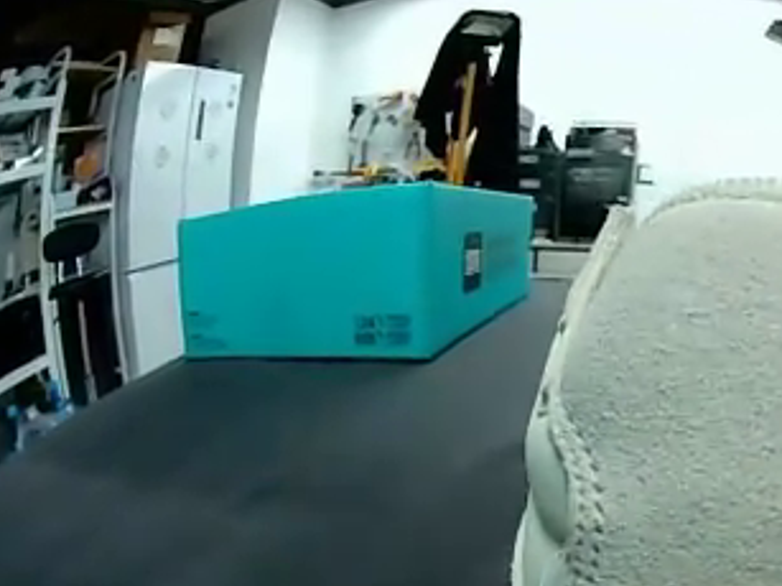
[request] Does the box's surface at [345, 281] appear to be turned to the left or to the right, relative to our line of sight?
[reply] left
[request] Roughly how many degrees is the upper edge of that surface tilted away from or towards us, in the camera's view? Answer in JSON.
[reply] {"direction": "towards", "degrees": 9}
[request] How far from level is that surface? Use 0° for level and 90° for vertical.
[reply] 89°
